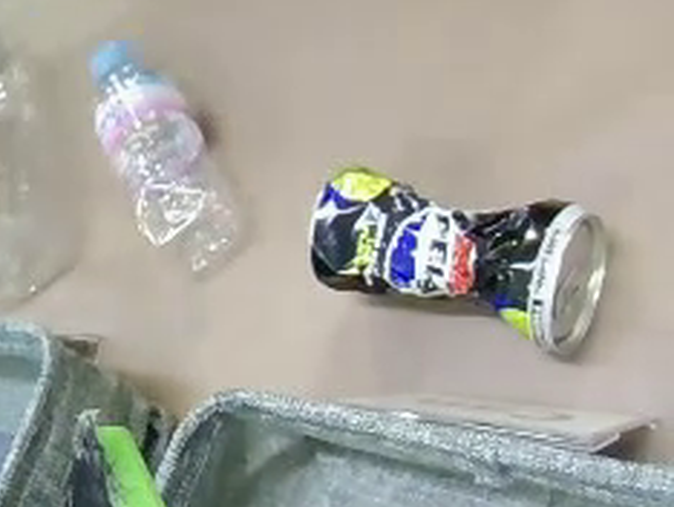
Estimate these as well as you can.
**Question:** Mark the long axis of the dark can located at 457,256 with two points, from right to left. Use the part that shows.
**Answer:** 602,284 and 310,228

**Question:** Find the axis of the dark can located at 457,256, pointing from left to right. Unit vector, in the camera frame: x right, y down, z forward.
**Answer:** [0.77, 0.15, -0.62]

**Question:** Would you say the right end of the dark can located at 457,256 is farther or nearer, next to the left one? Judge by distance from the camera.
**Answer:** Nearer

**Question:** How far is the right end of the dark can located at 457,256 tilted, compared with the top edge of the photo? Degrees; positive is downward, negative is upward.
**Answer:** 11

